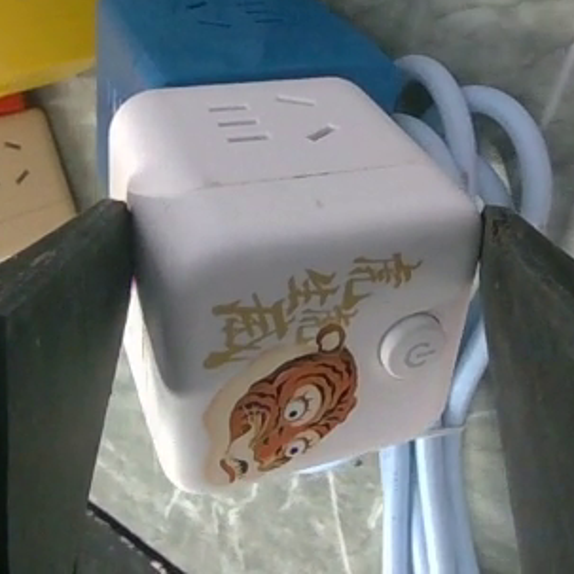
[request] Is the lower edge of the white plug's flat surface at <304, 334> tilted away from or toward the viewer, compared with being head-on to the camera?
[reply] Away.
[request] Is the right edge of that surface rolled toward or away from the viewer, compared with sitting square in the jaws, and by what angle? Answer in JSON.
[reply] {"direction": "away", "degrees": 21}
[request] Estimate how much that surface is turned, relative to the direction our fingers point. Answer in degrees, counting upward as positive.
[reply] 25
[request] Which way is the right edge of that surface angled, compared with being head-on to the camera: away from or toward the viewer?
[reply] Away.
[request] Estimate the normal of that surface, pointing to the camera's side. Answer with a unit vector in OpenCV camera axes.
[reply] x=0.30, y=0.56, z=-0.77
